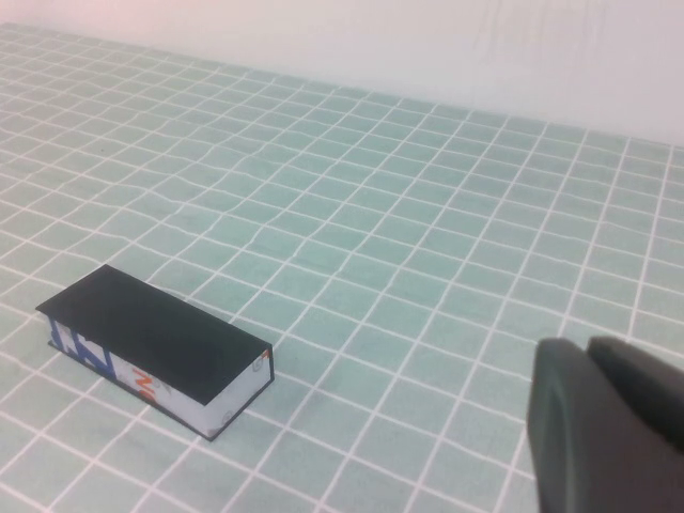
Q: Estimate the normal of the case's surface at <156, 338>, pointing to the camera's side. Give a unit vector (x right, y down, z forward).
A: [0.01, -0.79, -0.61]
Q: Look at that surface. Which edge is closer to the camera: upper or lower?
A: lower
